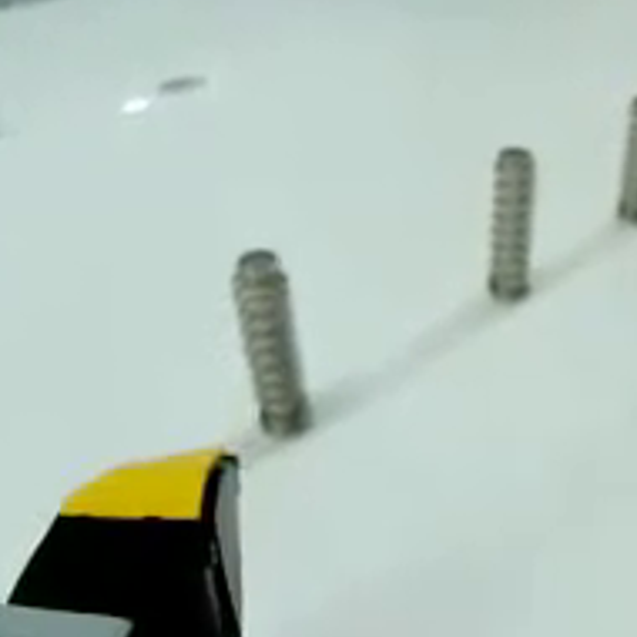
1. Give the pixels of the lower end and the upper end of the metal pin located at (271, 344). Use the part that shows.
(290, 435) and (255, 252)
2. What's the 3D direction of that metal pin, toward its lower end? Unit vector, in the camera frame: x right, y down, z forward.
x=0.10, y=0.80, z=0.60
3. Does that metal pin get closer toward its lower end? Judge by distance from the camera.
No
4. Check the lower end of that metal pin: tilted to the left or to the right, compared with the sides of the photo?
Right
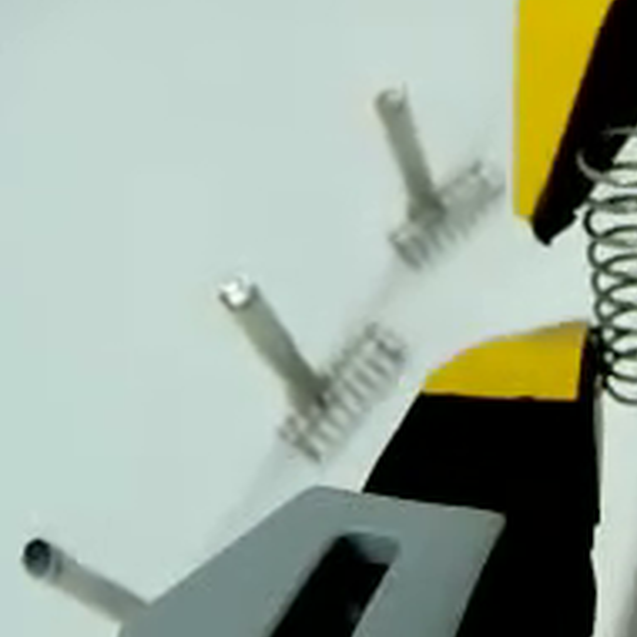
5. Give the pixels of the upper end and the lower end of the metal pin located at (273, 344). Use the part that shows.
(229, 280) and (321, 406)
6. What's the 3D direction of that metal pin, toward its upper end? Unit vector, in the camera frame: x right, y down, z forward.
x=-0.35, y=-0.58, z=-0.74
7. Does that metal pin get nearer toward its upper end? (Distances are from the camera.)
Yes
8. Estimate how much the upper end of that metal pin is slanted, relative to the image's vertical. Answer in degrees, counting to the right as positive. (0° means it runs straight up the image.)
-36
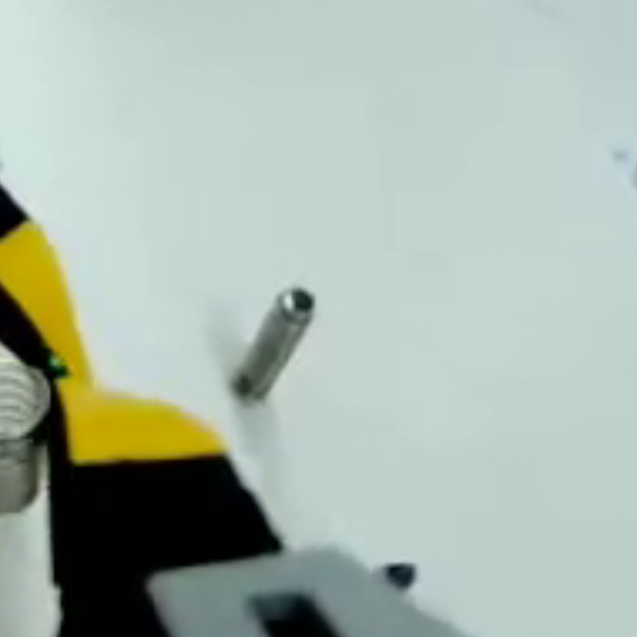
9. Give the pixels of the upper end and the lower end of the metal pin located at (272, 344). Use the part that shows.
(301, 289) and (242, 398)
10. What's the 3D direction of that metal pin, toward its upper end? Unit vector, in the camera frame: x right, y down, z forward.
x=0.32, y=-0.59, z=-0.74
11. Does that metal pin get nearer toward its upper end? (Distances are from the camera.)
Yes
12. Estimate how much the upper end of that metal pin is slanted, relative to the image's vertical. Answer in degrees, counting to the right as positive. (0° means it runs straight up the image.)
28
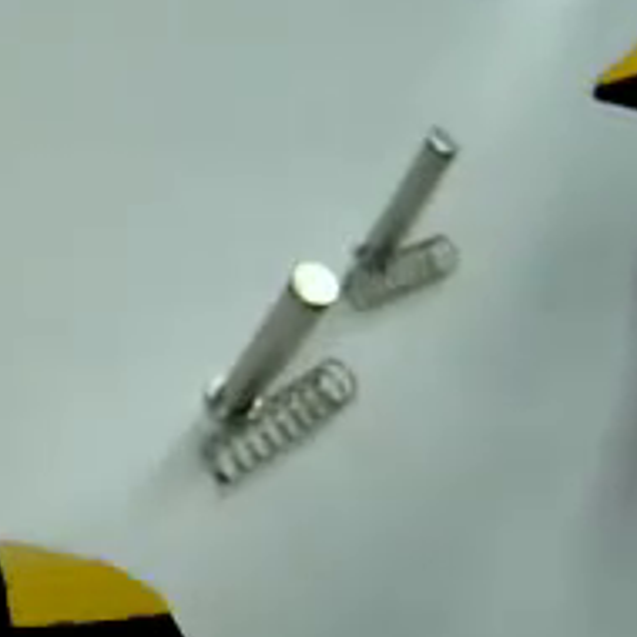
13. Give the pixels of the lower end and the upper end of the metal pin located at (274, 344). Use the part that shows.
(217, 418) and (328, 267)
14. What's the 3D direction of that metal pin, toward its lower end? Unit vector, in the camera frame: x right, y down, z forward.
x=-0.44, y=0.56, z=0.70
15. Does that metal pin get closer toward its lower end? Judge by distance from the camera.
No
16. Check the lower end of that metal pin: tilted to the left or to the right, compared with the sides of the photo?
Left
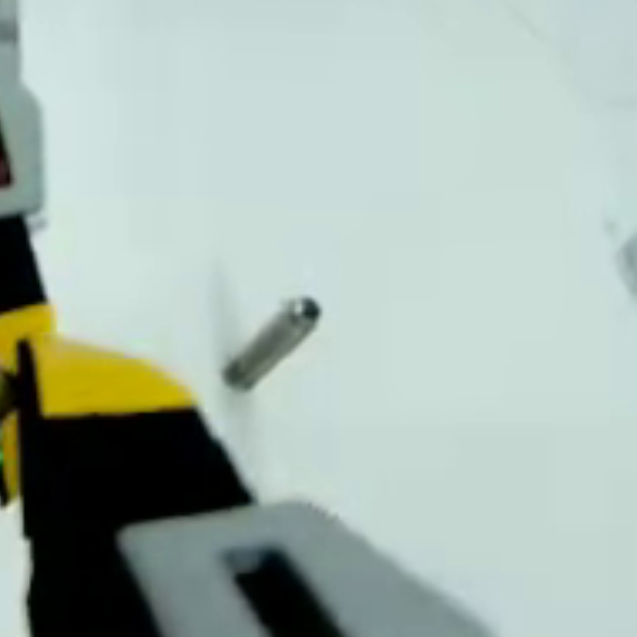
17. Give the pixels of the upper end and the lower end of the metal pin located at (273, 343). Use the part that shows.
(314, 300) and (230, 385)
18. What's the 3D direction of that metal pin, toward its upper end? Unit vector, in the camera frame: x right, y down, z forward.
x=0.49, y=-0.50, z=-0.72
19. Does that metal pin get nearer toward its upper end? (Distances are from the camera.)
Yes
